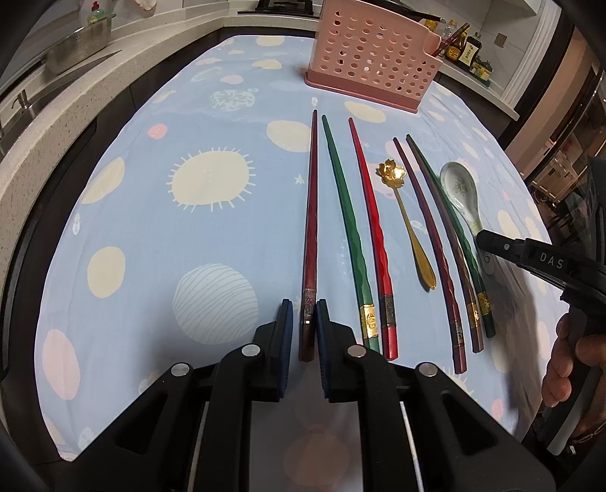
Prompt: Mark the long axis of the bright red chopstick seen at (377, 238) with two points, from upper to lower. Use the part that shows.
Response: (349, 117) and (391, 360)

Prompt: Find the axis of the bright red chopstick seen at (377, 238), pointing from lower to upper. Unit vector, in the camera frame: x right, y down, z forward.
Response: (0.01, -0.88, 0.47)

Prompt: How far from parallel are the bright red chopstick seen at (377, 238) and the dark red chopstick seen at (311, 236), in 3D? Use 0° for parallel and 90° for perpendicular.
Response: 2°

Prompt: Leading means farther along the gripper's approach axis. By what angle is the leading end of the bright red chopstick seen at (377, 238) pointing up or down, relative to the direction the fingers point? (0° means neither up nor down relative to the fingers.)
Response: 46° up

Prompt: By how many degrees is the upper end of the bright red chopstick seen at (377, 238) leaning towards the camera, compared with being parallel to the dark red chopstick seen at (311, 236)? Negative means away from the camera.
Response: 1

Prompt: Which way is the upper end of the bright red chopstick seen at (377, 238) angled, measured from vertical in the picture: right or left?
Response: left

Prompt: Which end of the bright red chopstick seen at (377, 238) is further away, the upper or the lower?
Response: upper

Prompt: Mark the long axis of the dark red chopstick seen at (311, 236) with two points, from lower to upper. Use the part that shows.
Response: (306, 362) and (315, 109)

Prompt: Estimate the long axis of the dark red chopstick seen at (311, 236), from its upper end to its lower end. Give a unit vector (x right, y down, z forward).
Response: (-0.05, 0.88, -0.48)

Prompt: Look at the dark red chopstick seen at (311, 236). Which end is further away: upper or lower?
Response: upper

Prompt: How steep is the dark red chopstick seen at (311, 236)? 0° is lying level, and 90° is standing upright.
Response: 0°

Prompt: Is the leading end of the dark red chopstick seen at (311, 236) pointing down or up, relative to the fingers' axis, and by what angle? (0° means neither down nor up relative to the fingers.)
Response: 46° up

